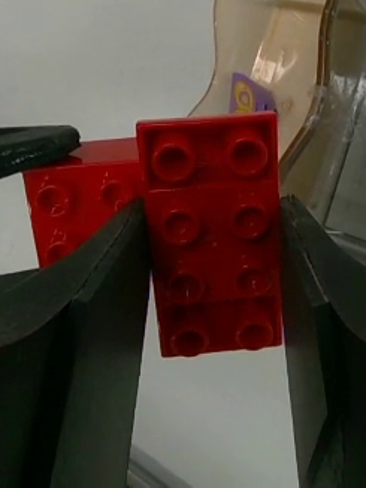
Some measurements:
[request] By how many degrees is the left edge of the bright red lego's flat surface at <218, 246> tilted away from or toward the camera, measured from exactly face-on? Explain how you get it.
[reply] Normal (right, down, forward): [-0.06, 0.41, -0.91]
Result: 0 degrees
